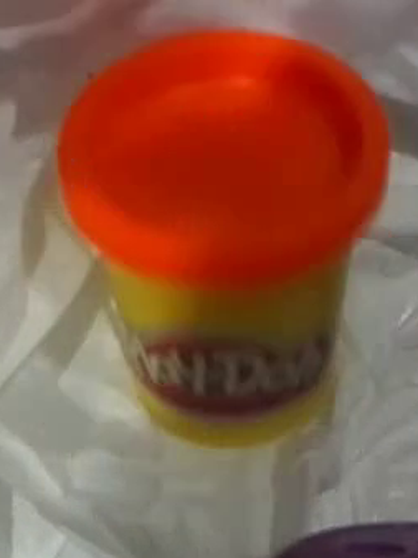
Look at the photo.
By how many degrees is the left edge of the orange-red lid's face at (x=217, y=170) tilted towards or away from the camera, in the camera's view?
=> Towards the camera by 1°
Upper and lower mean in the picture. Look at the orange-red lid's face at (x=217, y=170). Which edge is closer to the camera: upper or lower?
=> The lower edge
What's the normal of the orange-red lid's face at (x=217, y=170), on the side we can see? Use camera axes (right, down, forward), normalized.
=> x=0.01, y=-0.46, z=-0.89
